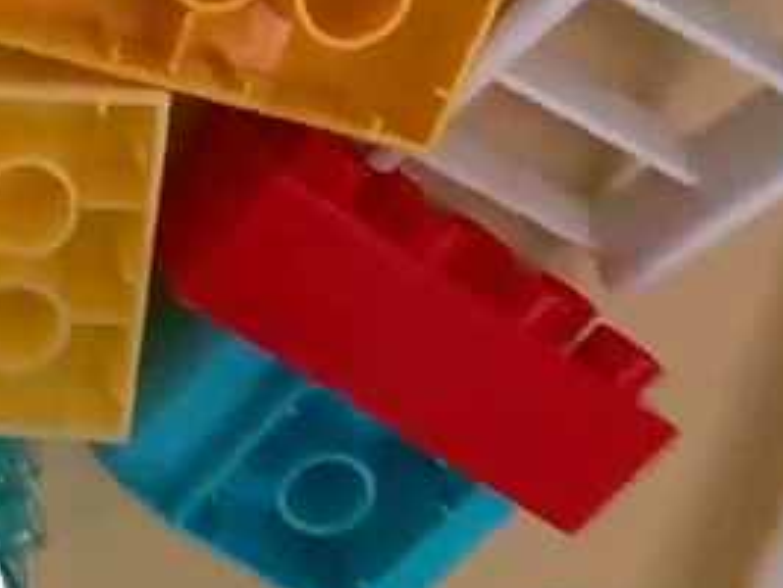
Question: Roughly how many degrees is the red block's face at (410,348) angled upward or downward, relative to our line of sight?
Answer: 32° down

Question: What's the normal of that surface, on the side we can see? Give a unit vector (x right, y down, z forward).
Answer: x=0.08, y=0.49, z=-0.87

